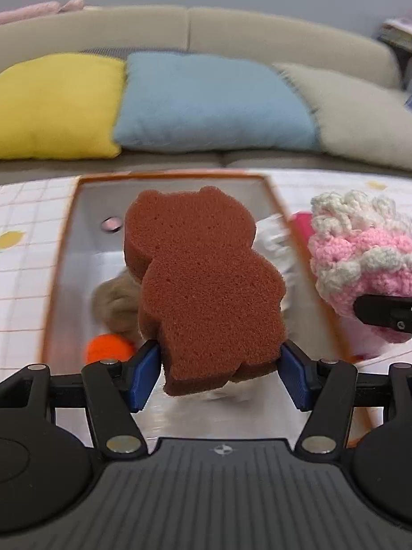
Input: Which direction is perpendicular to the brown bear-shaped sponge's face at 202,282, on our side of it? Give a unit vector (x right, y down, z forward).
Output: [0.16, -0.58, -0.80]
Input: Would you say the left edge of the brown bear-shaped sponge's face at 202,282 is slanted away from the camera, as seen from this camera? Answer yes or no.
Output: no
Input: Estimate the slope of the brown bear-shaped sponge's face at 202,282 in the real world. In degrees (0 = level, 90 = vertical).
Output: 8°
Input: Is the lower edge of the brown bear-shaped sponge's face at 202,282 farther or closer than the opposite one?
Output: closer
